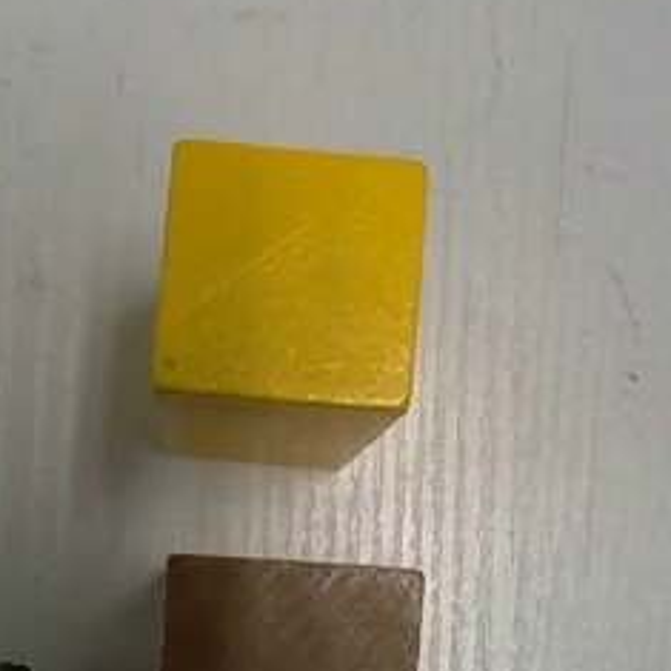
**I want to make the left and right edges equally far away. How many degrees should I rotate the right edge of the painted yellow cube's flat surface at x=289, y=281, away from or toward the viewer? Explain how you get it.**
Normal (right, down, forward): [0.14, -0.20, -0.97]
Result: turn it toward the viewer by 6°

